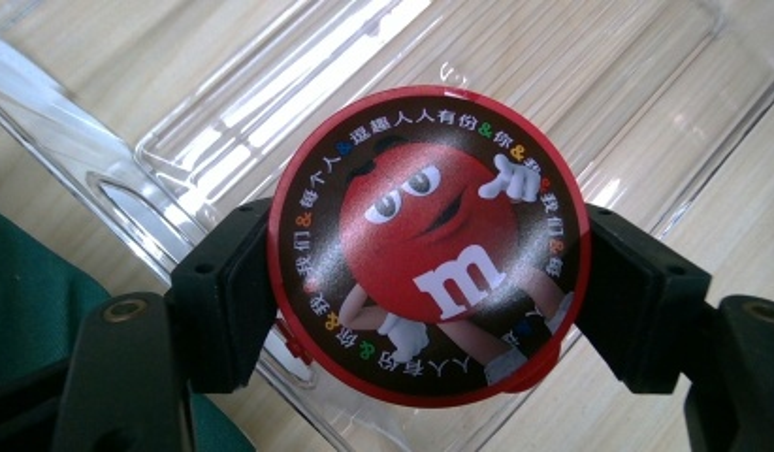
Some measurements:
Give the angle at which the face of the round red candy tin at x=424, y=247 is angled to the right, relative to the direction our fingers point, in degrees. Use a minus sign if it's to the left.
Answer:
1
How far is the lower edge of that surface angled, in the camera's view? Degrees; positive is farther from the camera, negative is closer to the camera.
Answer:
-2
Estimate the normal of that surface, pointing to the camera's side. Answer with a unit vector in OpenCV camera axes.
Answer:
x=0.01, y=-0.09, z=-1.00
